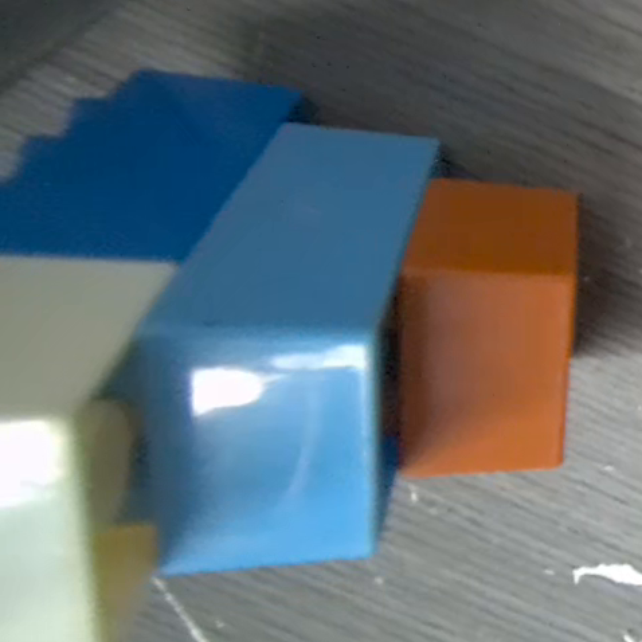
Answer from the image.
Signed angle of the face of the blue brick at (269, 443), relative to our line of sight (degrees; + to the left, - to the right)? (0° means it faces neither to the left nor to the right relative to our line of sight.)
21

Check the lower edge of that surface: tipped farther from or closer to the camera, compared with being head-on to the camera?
farther

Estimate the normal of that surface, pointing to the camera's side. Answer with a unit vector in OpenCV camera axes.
[-0.32, 0.39, -0.86]

